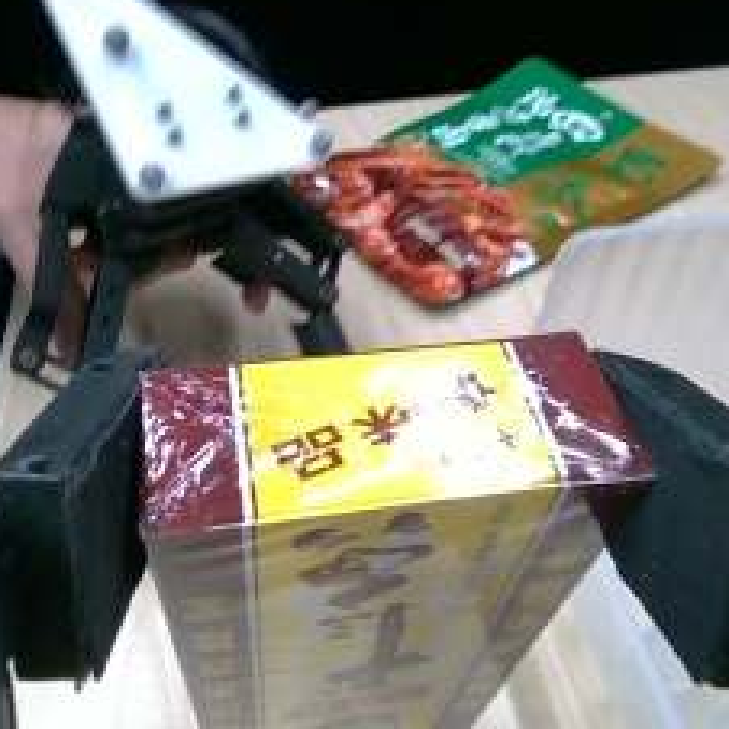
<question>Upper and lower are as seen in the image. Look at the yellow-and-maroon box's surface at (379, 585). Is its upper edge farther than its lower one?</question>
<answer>No</answer>
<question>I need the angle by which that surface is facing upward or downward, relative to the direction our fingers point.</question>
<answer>Down by 28°</answer>
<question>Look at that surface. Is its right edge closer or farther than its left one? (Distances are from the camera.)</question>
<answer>Farther</answer>
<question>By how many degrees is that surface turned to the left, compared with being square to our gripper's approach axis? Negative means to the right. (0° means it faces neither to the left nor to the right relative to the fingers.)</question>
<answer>-9</answer>
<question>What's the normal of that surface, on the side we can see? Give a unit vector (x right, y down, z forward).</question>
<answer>x=0.20, y=0.73, z=-0.65</answer>
